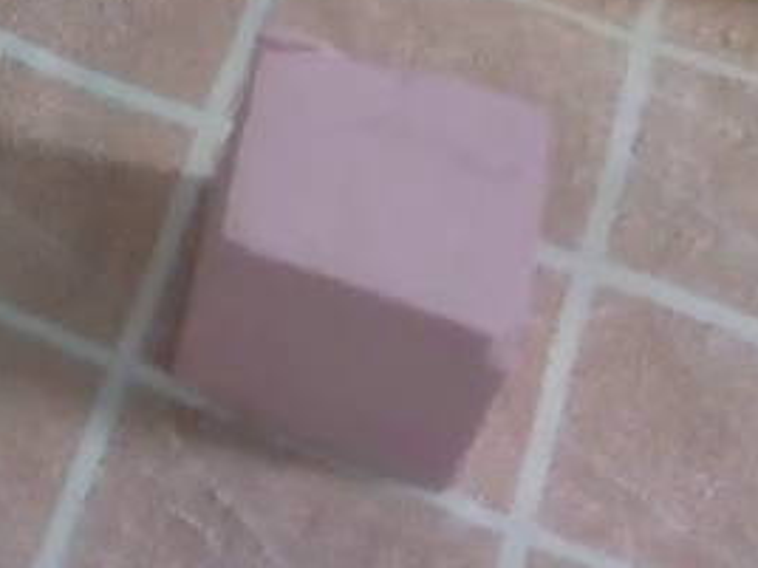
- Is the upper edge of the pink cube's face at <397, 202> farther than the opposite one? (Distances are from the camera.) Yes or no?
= yes
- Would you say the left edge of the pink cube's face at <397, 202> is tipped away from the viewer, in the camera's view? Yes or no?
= no
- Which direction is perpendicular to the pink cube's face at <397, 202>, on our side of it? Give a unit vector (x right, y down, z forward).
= (0.24, -0.54, -0.81)
